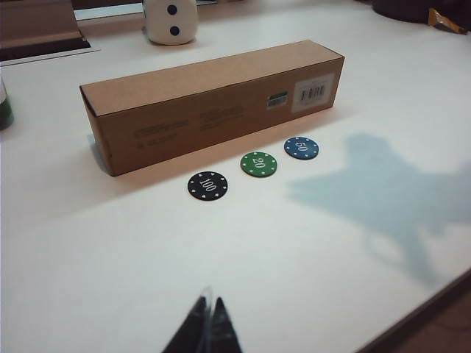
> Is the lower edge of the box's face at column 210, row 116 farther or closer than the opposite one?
farther
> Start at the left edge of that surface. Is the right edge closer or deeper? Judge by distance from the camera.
deeper
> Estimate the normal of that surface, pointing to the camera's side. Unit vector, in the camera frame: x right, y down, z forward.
x=0.51, y=0.56, z=-0.65
